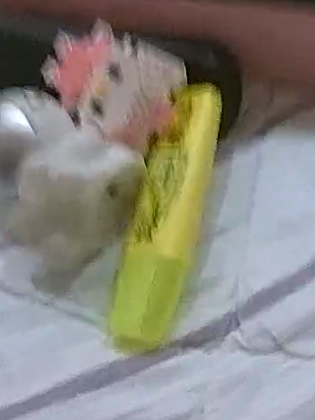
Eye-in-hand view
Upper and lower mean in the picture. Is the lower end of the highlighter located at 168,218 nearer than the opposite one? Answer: yes
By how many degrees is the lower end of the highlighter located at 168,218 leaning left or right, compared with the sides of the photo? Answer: left by 14°
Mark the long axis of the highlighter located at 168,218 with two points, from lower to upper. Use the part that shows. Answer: 135,352 and 201,82
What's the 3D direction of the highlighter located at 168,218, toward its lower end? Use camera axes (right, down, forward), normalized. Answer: x=-0.23, y=0.91, z=-0.33
